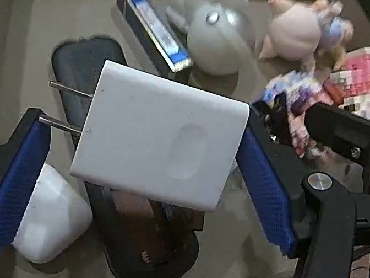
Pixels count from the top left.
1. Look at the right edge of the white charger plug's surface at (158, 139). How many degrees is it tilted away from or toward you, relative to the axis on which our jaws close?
away from me by 2 deg
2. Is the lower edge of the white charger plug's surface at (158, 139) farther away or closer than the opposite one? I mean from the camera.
farther away
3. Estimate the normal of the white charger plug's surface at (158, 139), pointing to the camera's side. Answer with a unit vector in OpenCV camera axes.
x=0.19, y=0.17, z=-0.97
